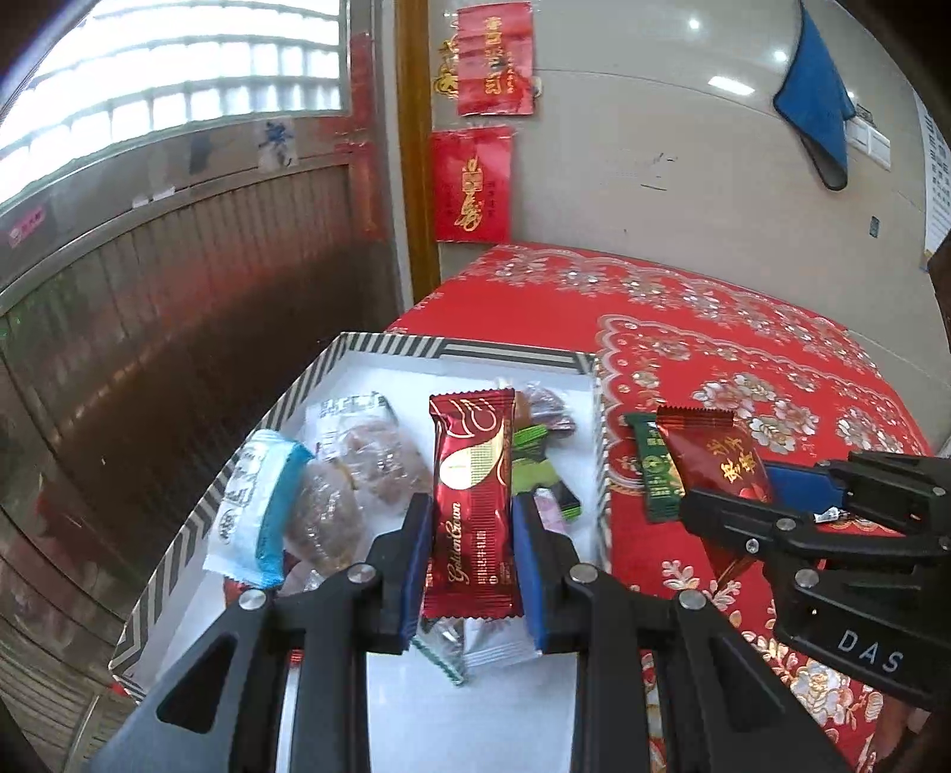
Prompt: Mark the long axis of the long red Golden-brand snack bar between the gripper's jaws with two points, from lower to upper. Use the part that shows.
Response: 469,618 and 475,388

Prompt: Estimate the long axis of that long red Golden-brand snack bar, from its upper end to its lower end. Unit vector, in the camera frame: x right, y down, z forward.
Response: x=-0.02, y=0.85, z=-0.52

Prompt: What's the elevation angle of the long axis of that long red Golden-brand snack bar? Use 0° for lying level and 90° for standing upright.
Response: 22 degrees

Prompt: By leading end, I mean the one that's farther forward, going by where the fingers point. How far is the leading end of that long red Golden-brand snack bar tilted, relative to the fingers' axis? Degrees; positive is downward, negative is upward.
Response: -47

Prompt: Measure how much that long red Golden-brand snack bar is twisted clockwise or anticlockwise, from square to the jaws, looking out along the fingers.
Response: Clockwise by 2 degrees

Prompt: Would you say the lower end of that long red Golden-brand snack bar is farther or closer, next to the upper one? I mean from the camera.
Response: Closer

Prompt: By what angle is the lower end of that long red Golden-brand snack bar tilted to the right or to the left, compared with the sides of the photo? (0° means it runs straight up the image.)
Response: Left by 2 degrees

